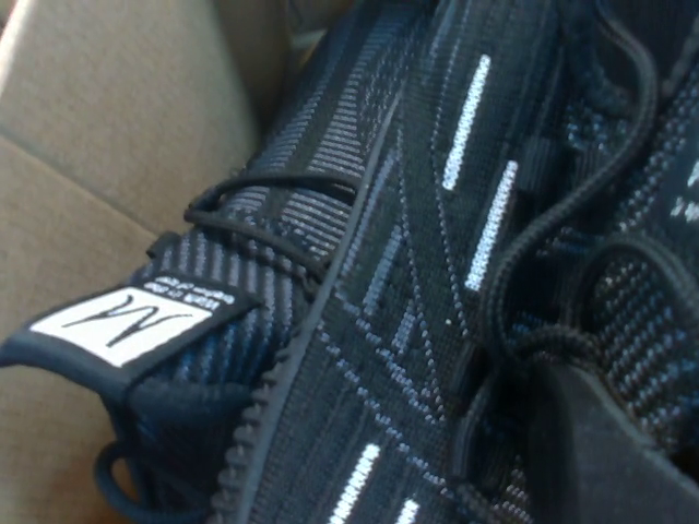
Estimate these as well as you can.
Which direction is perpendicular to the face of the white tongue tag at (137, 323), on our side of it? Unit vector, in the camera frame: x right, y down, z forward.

[0.07, -0.82, -0.56]

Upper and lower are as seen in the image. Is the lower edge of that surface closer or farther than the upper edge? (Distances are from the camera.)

closer

